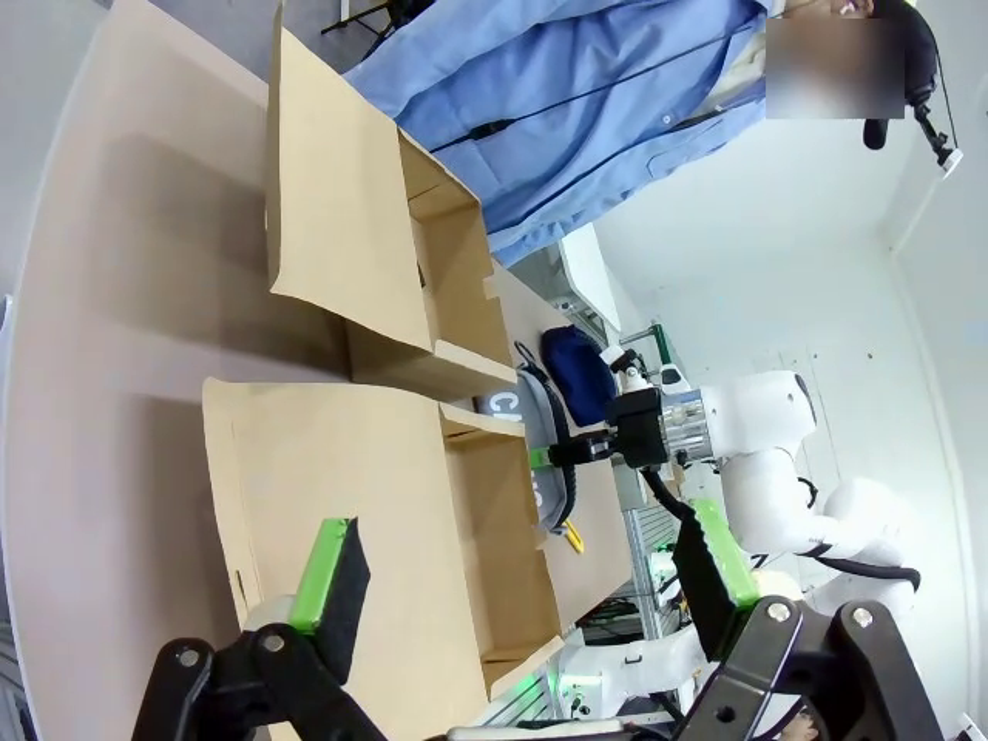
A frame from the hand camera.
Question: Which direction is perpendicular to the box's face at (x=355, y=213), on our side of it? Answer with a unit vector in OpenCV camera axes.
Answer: x=0.92, y=-0.26, z=-0.30

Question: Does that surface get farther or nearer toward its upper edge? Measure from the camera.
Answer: farther

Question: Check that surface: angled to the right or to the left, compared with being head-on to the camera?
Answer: to the right

